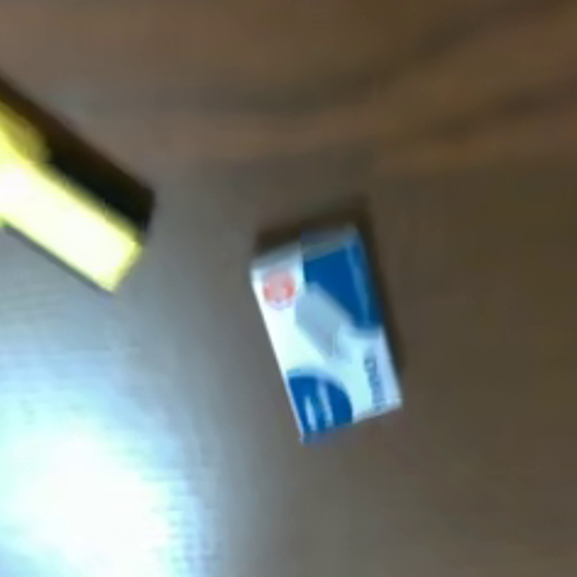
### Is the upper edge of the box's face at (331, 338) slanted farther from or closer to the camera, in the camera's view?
Closer.

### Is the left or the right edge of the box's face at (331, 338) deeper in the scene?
Right.

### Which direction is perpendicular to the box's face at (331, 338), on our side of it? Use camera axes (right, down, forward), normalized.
x=0.13, y=0.26, z=-0.96

